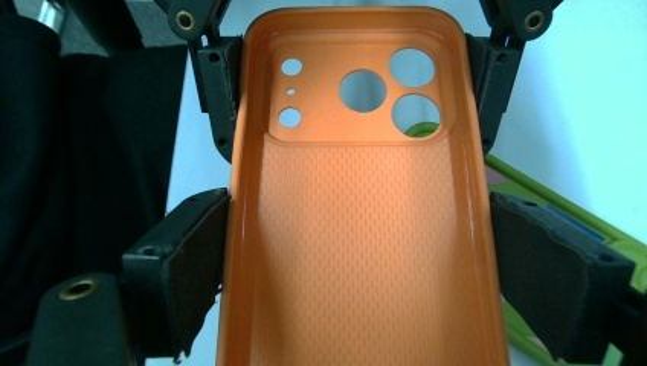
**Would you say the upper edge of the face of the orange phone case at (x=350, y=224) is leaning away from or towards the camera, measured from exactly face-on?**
away

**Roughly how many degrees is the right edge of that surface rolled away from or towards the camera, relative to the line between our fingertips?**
towards by 2°

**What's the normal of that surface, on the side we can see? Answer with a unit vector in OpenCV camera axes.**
(-0.02, -0.27, -0.96)

